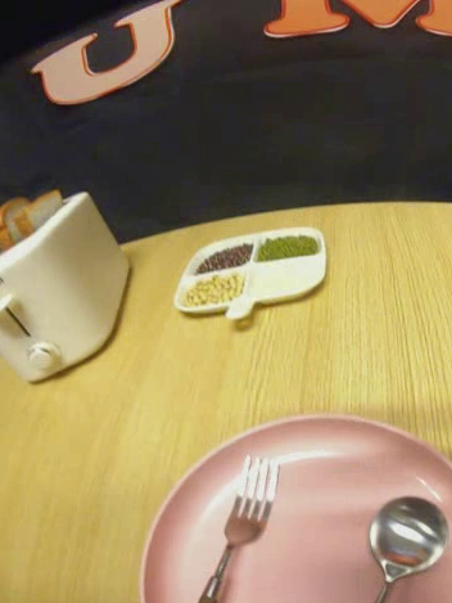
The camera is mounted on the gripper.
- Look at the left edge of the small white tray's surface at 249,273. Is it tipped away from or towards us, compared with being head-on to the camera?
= away
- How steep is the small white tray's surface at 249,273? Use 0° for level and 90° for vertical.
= 2 deg
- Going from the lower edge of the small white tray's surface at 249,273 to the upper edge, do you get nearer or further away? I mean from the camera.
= further away
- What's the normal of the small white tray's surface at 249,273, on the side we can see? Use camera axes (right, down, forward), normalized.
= (-0.31, -0.77, -0.56)
